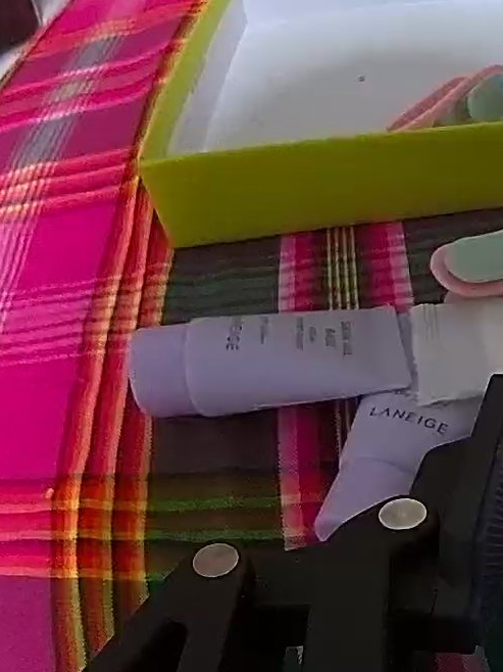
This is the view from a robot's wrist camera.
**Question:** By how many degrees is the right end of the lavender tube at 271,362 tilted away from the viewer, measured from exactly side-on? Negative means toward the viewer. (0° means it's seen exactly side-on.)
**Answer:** -5

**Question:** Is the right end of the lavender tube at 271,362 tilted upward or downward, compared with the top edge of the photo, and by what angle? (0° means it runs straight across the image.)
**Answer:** 7° upward

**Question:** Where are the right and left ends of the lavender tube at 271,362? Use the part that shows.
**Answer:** 416,342 and 128,379

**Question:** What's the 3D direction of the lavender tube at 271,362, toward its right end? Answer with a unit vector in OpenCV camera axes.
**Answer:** x=0.98, y=-0.13, z=-0.12

